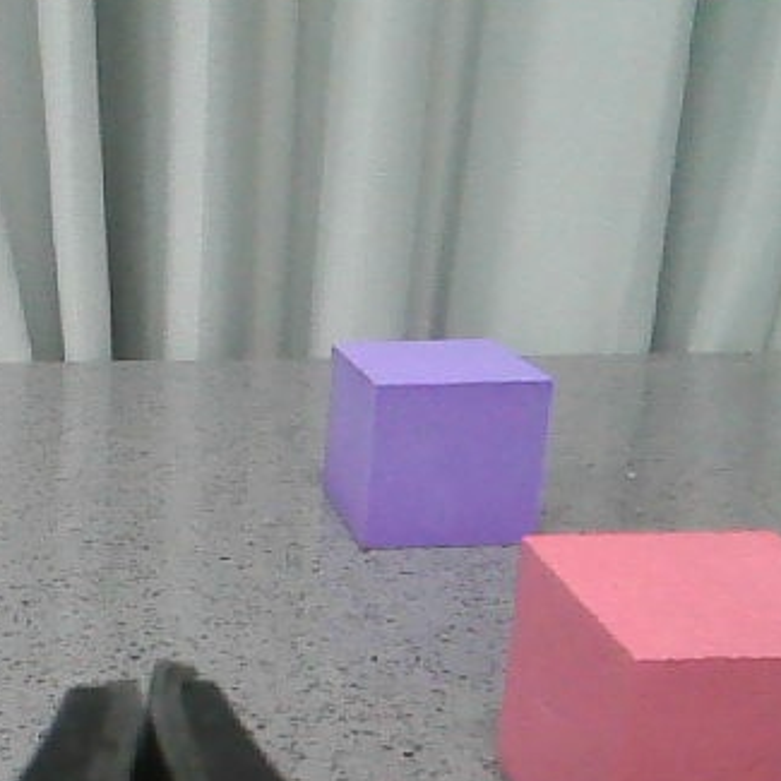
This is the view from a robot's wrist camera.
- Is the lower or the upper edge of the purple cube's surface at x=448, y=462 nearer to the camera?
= upper
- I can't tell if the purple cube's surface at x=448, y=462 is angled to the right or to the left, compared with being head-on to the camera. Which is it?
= right
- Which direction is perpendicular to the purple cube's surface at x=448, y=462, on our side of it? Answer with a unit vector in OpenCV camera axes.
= (0.27, 0.28, -0.92)
